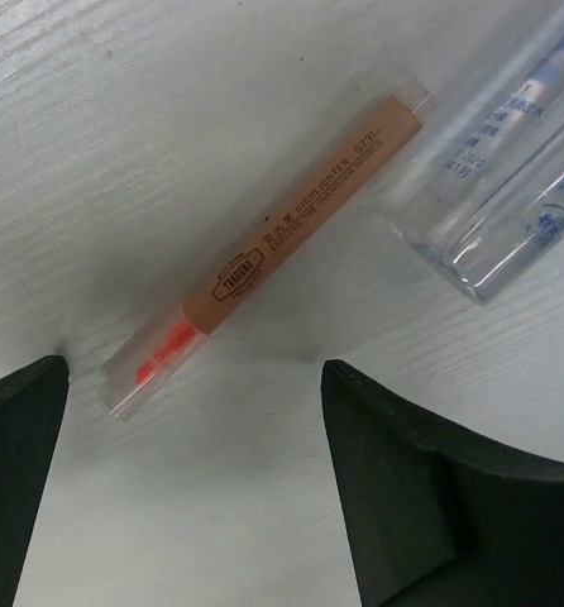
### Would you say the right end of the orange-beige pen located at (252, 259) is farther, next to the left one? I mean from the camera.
no

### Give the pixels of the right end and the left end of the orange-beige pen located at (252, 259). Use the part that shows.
(417, 94) and (103, 407)

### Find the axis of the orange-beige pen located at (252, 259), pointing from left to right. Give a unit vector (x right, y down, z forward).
[0.71, -0.67, -0.20]

